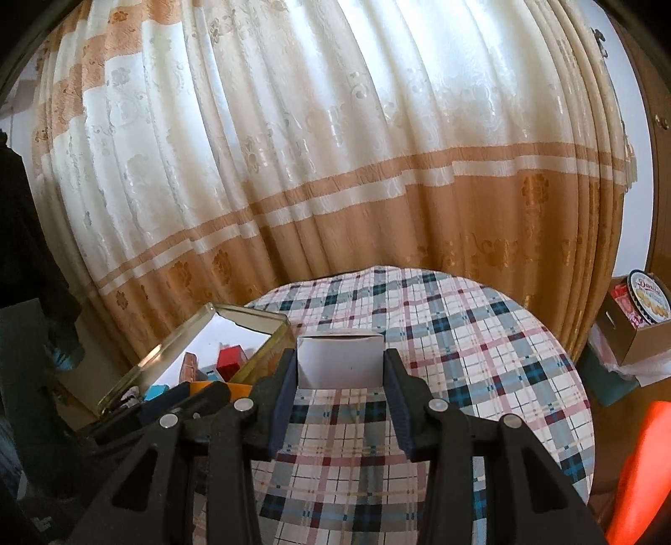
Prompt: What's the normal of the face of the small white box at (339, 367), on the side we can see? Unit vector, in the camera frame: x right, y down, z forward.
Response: (-0.06, 0.11, -0.99)

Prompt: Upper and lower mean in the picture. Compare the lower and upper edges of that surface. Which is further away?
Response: The lower edge

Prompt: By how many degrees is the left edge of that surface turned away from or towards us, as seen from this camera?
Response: Away from us by 3 degrees

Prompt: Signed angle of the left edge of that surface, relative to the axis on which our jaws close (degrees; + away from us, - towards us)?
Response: 3

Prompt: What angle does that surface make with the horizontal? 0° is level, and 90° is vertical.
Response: 71 degrees

